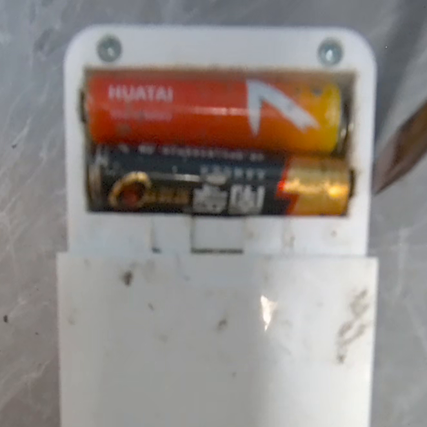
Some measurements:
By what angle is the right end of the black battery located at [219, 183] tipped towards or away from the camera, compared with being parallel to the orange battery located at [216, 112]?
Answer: towards the camera by 1°
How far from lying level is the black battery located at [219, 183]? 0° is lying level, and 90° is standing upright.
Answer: 27°
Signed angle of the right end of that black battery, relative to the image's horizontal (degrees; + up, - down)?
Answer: -3
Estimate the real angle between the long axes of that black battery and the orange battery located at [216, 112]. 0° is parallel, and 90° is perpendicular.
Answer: 1°
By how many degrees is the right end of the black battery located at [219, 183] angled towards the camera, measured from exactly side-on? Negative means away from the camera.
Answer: 0
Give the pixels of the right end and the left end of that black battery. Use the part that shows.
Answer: [351, 189] and [86, 177]
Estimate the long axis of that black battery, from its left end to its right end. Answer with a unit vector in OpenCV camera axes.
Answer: (1.00, 0.04, 0.00)
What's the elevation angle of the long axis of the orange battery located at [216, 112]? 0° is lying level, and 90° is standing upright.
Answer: 28°
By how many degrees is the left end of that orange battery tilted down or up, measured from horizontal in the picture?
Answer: up by 2°
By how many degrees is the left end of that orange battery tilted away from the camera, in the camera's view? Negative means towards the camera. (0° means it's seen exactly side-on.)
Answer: -1
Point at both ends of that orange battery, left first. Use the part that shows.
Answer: [82, 108] and [349, 116]
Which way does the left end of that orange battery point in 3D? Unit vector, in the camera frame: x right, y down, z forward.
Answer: (-1.00, -0.02, -0.01)
